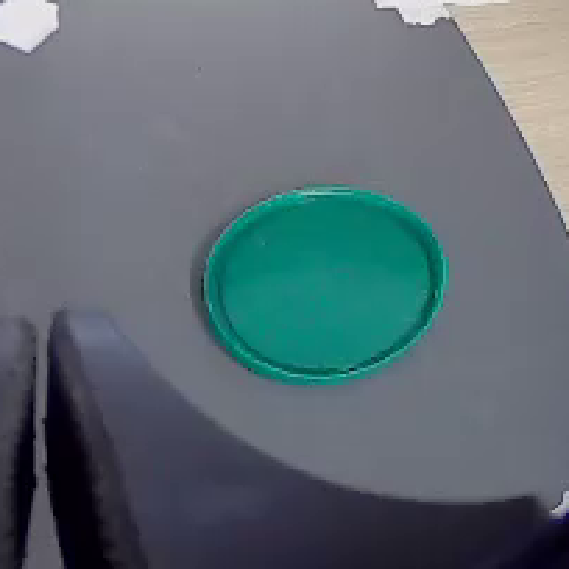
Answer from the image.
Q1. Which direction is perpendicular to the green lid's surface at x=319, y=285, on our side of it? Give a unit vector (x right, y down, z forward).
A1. [0.16, -0.56, -0.81]

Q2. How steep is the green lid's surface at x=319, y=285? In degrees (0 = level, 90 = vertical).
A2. 2 degrees.

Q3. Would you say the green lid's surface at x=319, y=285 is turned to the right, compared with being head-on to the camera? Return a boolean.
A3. True

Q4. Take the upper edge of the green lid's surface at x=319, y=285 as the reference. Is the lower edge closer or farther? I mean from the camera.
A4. Closer.

